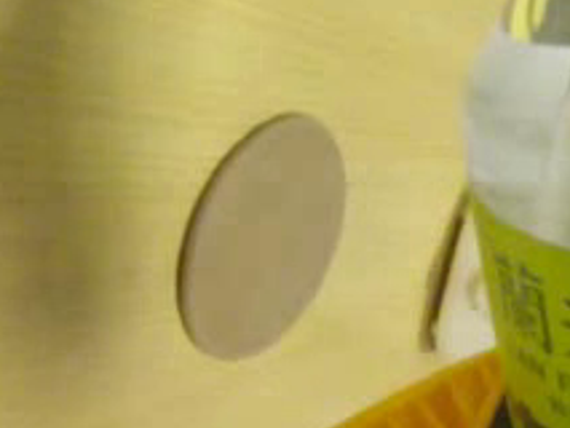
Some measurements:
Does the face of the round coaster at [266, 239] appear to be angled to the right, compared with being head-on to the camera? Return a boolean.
True
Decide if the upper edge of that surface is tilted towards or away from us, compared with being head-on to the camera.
Towards
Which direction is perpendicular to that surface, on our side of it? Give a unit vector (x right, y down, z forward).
[0.84, 0.32, -0.44]
